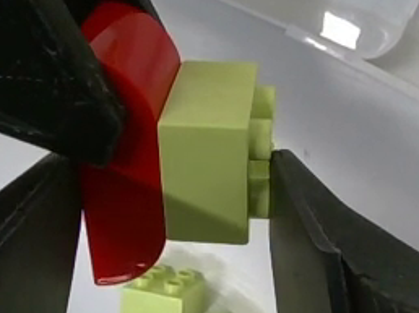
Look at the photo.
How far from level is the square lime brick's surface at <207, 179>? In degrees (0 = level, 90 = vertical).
24 degrees

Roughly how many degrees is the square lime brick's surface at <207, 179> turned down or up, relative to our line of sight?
down by 32 degrees

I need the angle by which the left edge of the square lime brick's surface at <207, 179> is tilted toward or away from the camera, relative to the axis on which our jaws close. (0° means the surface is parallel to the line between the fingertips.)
away from the camera by 9 degrees

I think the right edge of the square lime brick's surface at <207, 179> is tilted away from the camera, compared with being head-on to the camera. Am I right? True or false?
false

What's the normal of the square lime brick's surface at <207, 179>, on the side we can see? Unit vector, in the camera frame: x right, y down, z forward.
(-0.15, 0.50, -0.85)

